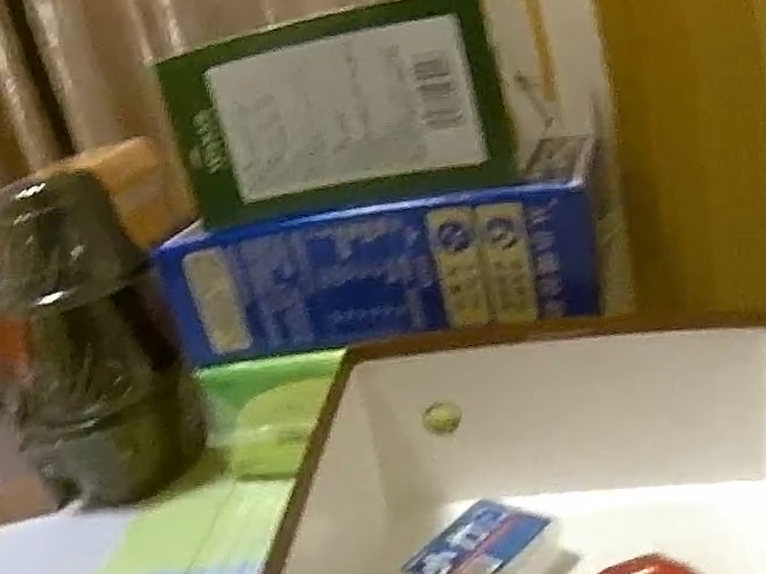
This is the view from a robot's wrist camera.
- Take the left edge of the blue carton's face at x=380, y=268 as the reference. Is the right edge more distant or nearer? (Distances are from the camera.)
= Nearer
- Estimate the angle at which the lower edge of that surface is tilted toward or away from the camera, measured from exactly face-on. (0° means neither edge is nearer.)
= Away from the camera by 19 degrees
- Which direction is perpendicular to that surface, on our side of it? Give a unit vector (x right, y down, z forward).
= x=-0.25, y=0.33, z=-0.91
